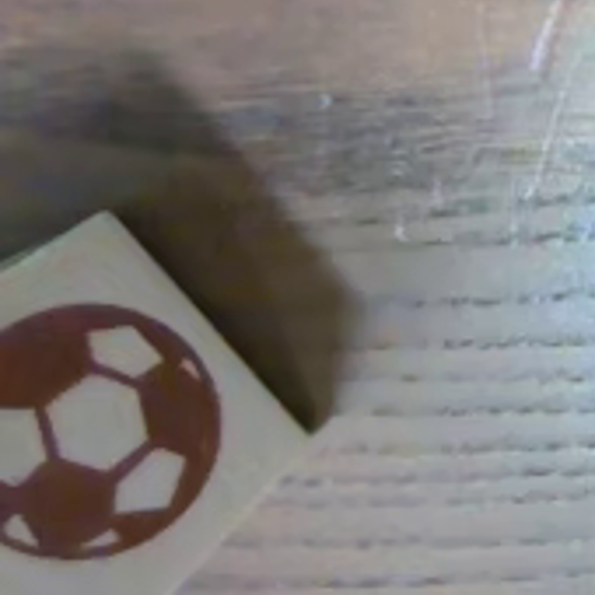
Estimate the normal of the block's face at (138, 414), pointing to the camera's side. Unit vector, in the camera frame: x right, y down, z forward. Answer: [0.64, -0.29, -0.71]
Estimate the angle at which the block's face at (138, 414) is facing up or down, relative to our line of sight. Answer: Up by 18 degrees.
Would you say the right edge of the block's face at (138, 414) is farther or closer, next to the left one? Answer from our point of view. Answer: Farther.
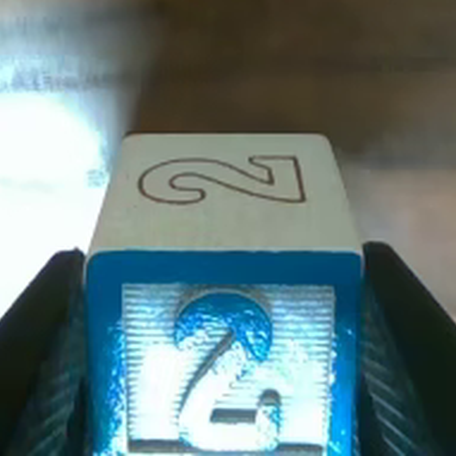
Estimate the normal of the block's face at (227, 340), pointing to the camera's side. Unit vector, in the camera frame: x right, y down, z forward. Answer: [0.05, 0.38, -0.92]
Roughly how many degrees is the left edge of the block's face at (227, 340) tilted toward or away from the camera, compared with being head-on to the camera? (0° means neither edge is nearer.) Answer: Toward by 3 degrees.
